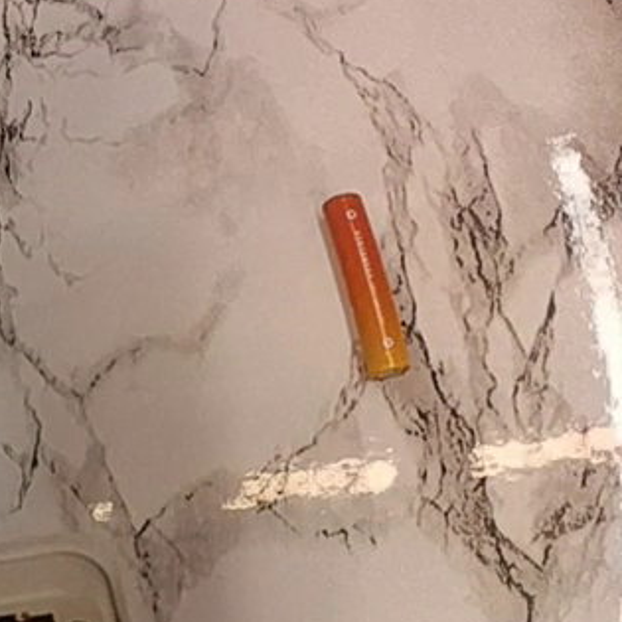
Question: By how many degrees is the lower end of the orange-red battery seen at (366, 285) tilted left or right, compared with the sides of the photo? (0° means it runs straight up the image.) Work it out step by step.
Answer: Ends: lower (391, 376); upper (337, 195)
Result: 17° right

